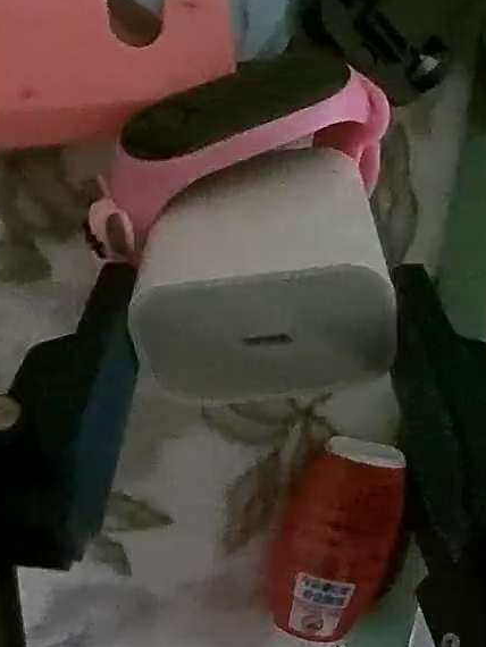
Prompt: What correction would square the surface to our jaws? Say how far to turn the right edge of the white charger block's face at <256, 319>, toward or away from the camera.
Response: 0°

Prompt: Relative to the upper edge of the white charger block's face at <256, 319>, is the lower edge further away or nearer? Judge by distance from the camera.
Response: further away

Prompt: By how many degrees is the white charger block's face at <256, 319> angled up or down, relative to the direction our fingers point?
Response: down by 4°

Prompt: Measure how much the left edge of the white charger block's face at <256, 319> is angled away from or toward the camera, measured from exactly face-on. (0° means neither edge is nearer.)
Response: 0°

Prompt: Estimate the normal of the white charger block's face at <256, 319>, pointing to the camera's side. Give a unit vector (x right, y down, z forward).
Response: [-0.02, 0.60, -0.80]

